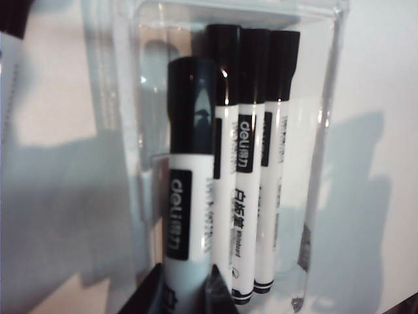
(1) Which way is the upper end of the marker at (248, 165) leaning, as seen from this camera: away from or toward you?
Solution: toward me
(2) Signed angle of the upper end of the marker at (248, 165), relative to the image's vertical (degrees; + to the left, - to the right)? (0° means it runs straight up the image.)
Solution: -3
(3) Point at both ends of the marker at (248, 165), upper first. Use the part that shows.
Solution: (255, 29) and (242, 304)
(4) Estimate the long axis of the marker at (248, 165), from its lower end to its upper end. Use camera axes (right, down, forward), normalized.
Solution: (0.00, -0.95, -0.33)
